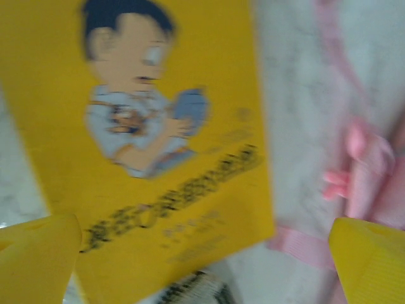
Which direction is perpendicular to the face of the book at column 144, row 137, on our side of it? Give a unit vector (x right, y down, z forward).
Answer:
x=0.43, y=0.21, z=-0.88
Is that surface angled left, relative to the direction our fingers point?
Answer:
no
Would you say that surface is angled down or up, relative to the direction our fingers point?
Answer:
up
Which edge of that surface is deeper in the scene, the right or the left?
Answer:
the right edge
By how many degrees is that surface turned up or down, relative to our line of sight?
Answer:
down by 9 degrees
